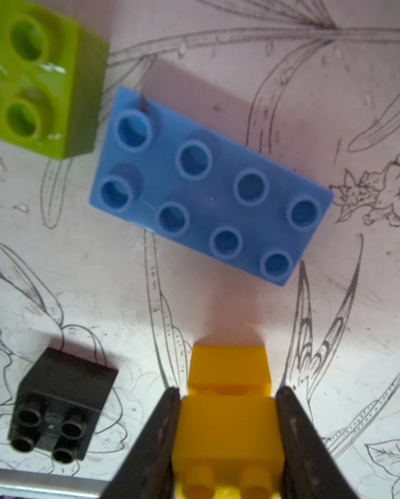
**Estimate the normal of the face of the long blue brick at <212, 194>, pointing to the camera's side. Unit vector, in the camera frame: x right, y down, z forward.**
x=-0.12, y=0.41, z=-0.90

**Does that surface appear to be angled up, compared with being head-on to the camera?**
no

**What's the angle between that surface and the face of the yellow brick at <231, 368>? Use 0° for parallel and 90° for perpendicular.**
83 degrees

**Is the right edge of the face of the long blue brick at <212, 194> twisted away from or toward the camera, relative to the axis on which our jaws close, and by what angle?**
1 degree toward

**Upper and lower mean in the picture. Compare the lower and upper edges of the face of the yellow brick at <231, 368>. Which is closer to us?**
lower

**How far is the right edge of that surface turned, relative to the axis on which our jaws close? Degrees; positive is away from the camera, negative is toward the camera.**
1

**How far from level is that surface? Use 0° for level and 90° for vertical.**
83 degrees

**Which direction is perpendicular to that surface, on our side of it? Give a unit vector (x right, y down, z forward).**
x=-0.01, y=-0.96, z=-0.29

